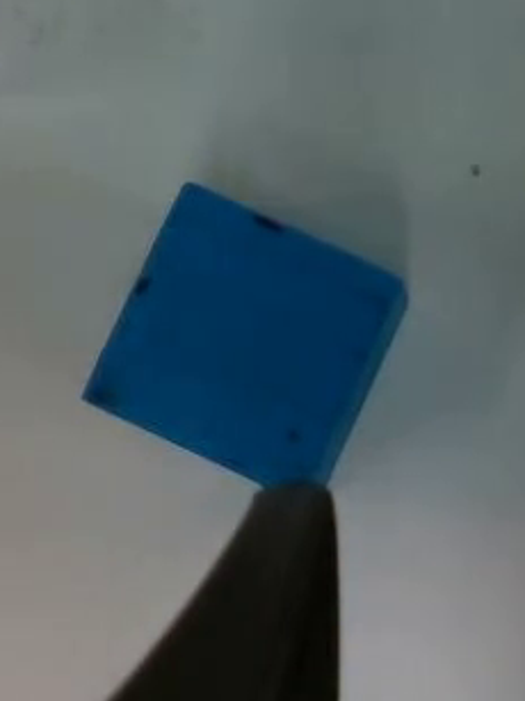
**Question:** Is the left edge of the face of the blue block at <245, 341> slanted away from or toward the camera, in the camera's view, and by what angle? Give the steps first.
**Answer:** Normal (right, down, forward): x=-0.14, y=-0.10, z=-0.99
Result: away by 9°

